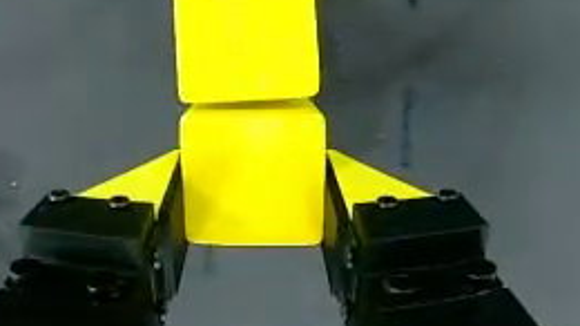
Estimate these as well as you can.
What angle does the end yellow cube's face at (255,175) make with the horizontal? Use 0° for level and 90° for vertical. 3 degrees
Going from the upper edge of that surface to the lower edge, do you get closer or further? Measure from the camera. further
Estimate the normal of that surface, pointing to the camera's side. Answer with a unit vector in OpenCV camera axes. [0.04, 0.29, -0.96]
